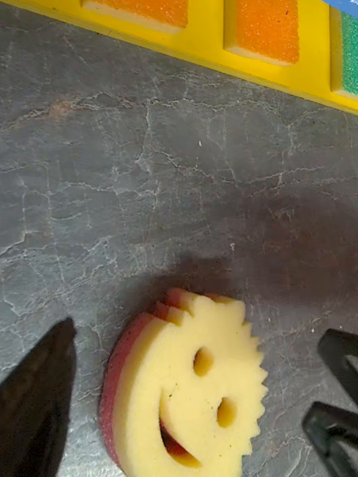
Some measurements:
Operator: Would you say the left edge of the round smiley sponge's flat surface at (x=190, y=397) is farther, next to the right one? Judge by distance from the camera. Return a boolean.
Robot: False
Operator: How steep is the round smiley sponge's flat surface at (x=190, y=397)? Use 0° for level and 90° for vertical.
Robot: 1 deg
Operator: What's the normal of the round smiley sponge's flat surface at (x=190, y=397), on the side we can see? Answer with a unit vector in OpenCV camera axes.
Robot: x=0.51, y=0.06, z=-0.86
